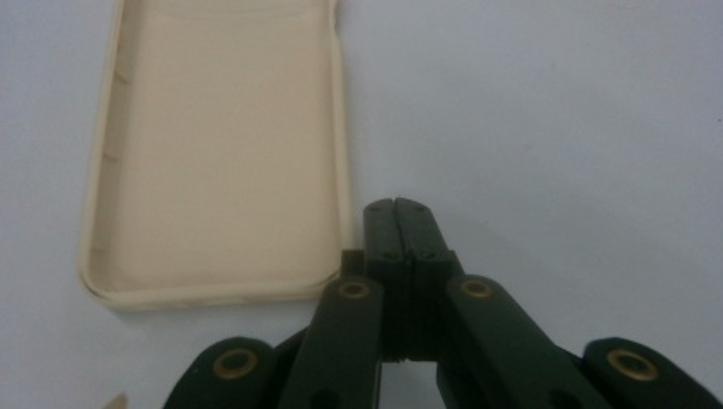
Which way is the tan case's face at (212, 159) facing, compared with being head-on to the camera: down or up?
up

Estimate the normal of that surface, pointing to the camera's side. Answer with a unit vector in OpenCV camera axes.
(0.00, -0.32, -0.95)

